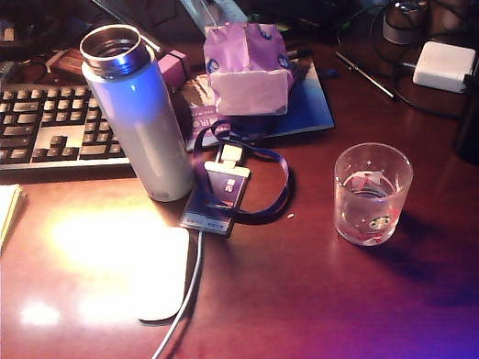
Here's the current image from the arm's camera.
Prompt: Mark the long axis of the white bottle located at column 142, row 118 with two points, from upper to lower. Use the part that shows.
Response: column 104, row 26 and column 176, row 199

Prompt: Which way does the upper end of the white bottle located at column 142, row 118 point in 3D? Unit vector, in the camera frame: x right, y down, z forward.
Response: x=-0.13, y=-0.65, z=-0.75

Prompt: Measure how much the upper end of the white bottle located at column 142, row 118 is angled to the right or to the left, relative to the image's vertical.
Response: 23° left

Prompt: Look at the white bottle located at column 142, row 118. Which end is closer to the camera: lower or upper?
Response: Upper

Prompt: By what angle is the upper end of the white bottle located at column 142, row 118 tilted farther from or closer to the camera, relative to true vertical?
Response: 1° farther

